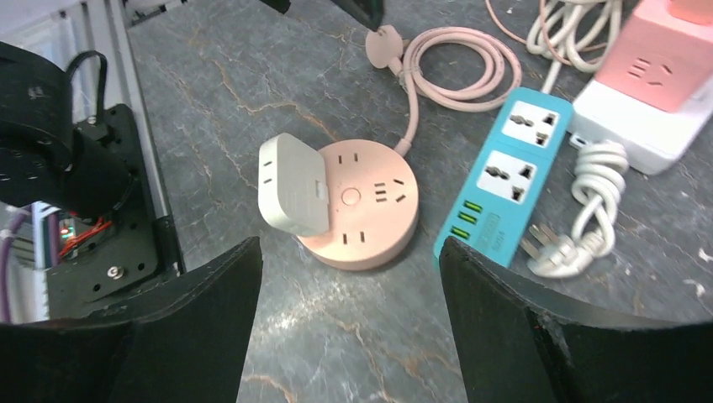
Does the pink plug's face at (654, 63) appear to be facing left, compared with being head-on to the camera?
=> yes
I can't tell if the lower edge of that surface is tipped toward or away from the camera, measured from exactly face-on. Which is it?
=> away from the camera
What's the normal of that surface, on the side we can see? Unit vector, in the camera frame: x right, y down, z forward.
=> (-0.63, 0.73, -0.24)
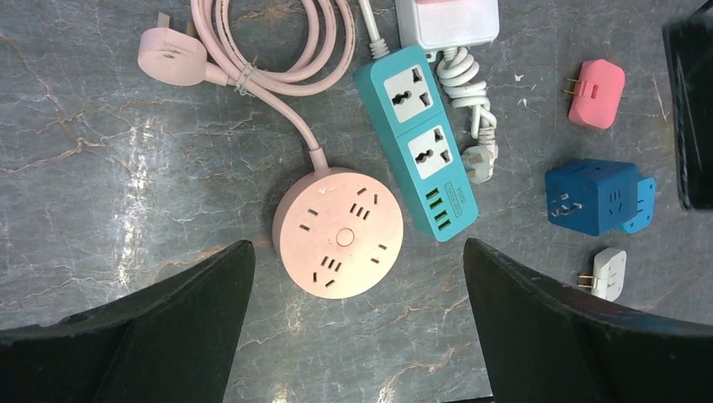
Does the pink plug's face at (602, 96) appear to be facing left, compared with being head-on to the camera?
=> no
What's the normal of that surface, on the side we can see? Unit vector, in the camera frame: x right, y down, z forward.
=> (0.33, 0.20, -0.92)
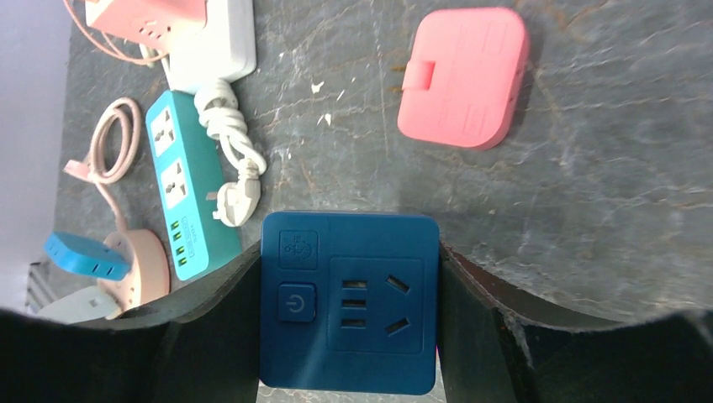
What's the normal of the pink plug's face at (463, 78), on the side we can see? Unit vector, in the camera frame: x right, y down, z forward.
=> (-0.59, -0.01, -0.80)
